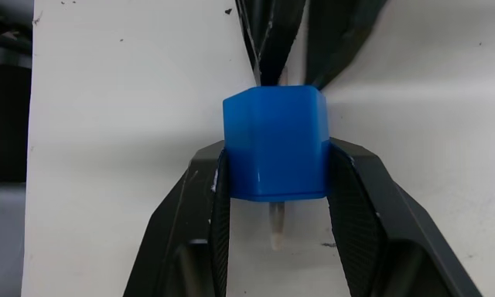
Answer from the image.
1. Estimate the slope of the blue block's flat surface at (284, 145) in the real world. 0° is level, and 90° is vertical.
4°
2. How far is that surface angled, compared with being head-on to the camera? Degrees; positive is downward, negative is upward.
-3
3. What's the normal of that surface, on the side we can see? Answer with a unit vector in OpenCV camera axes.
(0.04, -0.04, -1.00)
